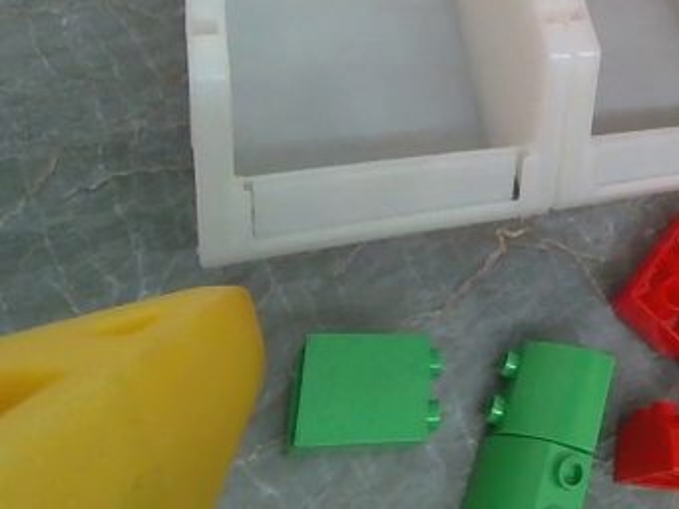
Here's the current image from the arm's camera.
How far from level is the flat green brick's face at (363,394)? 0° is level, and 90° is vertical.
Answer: 2°.
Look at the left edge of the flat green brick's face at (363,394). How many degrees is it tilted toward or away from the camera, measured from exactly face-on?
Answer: 7° toward the camera.
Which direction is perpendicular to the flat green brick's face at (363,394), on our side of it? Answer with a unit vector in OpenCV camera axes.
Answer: [0.10, -0.26, -0.96]
